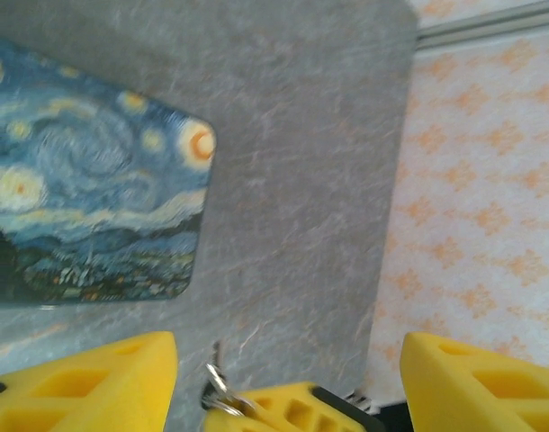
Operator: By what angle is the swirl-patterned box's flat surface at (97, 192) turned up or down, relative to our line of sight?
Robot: down by 5 deg
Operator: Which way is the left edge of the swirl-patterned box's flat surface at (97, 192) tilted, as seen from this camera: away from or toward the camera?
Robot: toward the camera
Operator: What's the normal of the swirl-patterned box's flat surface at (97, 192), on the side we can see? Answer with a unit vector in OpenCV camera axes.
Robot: x=0.72, y=0.13, z=-0.68
